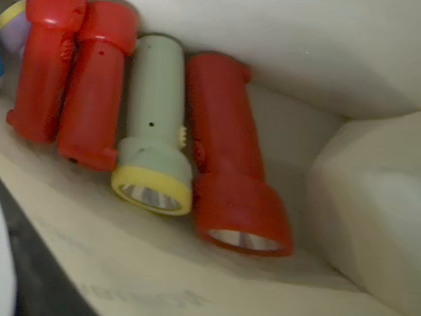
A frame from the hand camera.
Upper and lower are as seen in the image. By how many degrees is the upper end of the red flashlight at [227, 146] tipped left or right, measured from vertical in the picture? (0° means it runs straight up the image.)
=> 12° left.
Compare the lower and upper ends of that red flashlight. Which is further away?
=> The upper end.
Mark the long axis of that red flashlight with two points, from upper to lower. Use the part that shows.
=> [207, 53] and [249, 253]
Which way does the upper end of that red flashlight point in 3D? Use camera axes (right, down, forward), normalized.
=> [-0.03, -0.91, 0.42]
